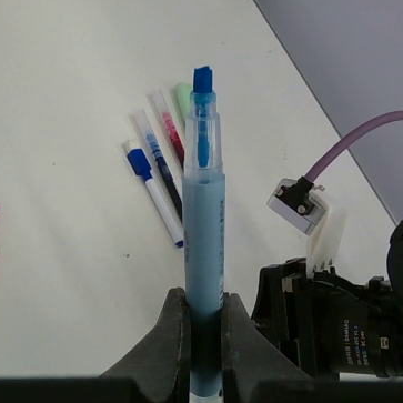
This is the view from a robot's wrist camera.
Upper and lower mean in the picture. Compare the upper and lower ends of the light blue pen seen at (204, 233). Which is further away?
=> Lower
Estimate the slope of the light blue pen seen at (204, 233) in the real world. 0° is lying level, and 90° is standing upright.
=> 43°
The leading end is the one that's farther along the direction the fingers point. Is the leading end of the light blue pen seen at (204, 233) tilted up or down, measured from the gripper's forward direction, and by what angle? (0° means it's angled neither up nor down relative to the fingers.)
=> Up by 66°
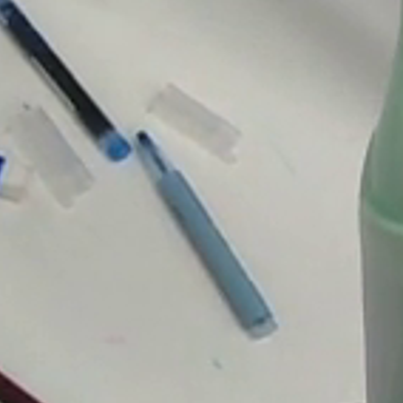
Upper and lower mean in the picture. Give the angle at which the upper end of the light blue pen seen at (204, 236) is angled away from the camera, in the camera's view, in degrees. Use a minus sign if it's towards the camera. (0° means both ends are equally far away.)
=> 23
